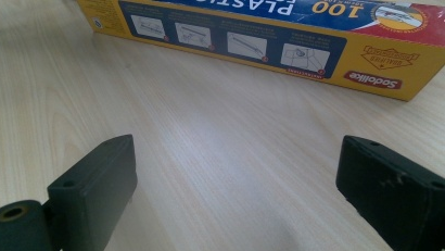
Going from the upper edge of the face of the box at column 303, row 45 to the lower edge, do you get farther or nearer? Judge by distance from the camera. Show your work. Normal (right, down, forward): [-0.38, 0.74, -0.55]
Result: farther
